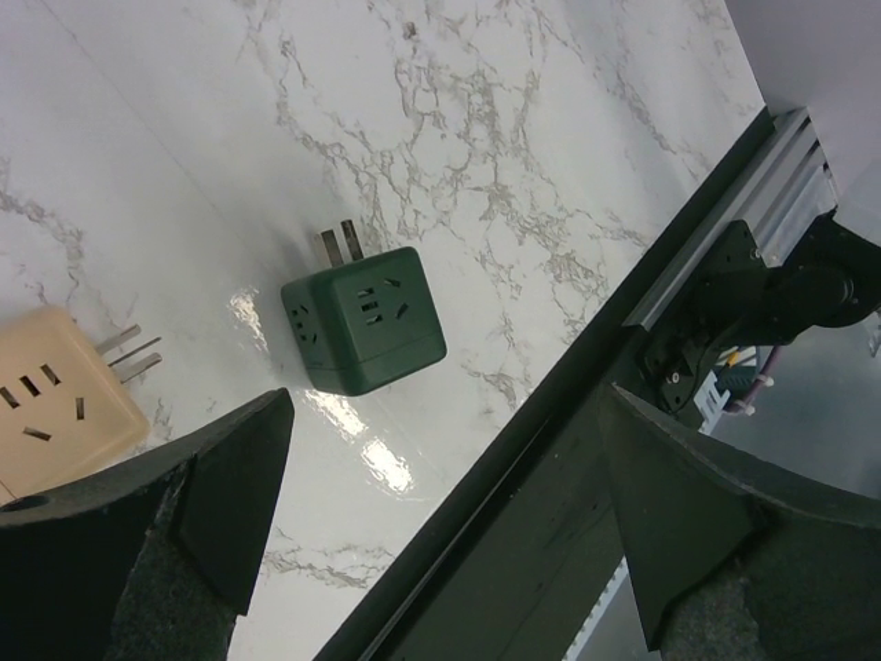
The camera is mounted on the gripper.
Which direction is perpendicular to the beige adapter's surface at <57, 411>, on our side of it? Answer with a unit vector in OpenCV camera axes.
[0.56, -0.05, -0.83]
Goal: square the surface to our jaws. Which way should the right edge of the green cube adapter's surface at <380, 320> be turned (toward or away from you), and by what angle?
Turn it toward me by 34°.
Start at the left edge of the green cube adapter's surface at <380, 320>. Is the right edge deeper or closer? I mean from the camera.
Deeper.
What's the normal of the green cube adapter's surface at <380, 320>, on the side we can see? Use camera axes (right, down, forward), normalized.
[0.54, -0.04, -0.84]
